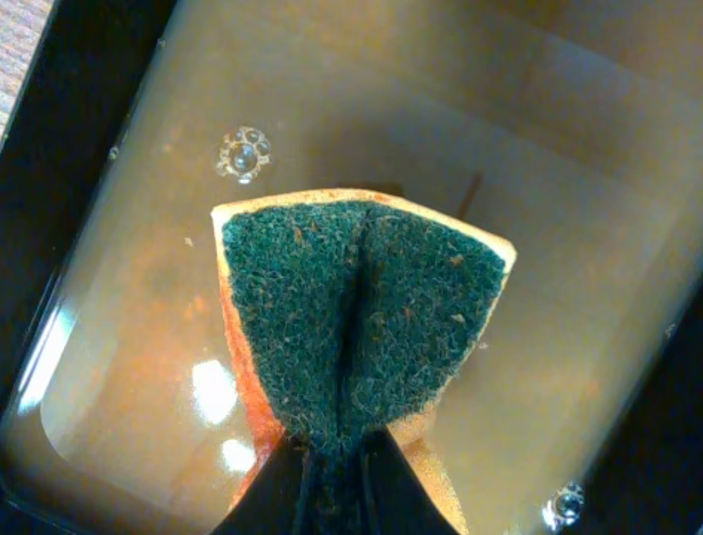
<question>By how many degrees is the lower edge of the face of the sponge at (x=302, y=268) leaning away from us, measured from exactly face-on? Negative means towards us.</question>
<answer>-5</answer>
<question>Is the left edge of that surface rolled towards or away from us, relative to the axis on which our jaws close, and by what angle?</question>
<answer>4 degrees towards</answer>
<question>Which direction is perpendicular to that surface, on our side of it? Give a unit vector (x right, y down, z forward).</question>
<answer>(0.11, -0.08, -0.99)</answer>
